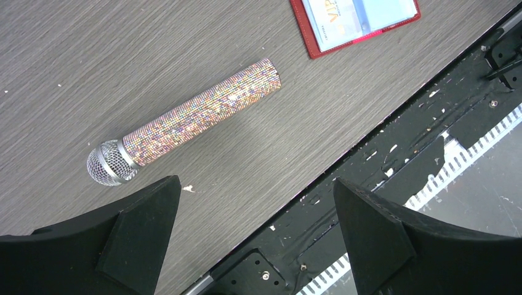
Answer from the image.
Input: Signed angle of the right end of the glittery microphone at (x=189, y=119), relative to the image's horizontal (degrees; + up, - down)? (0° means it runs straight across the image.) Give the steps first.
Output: Ends: right (x=276, y=69); left (x=91, y=176)
Result: 30
